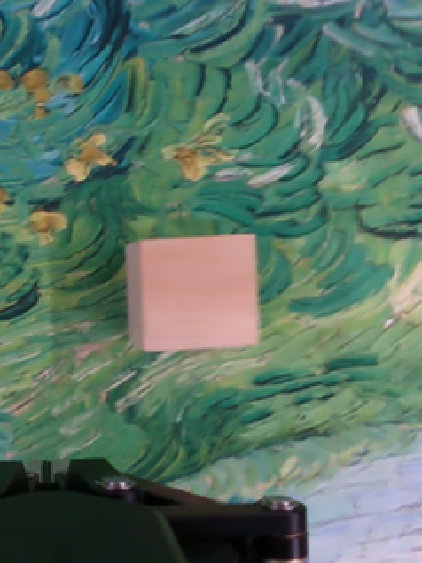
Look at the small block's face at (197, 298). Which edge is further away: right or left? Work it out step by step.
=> Normal (right, down, forward): [0.24, 0.01, -0.97]
Result: right
